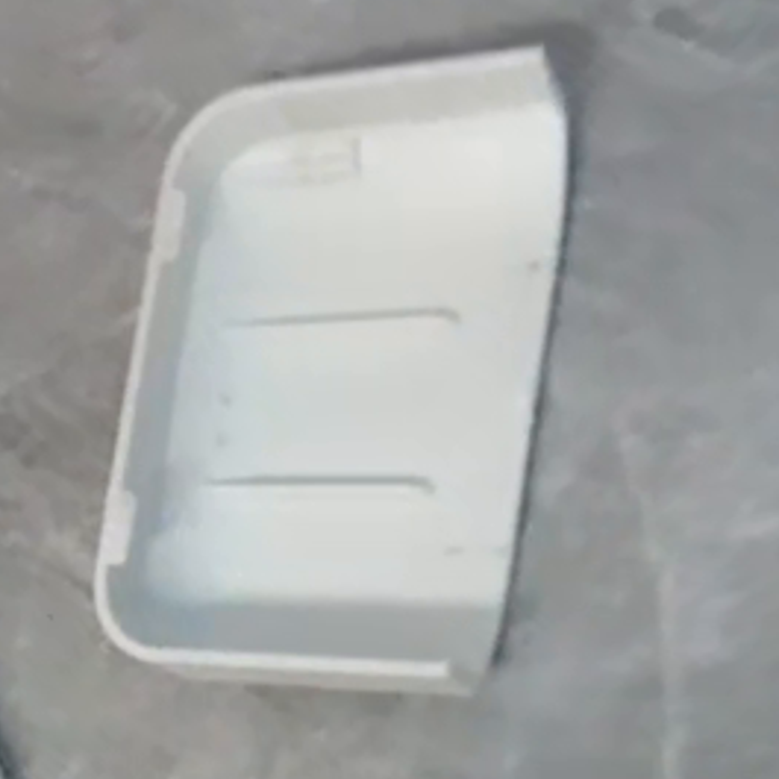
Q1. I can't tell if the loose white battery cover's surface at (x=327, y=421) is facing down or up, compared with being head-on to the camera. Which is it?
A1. up

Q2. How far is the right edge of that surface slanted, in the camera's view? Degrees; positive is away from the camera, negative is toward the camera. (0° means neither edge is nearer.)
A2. -20

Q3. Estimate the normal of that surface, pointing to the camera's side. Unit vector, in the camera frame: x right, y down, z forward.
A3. [-0.29, -0.34, -0.89]

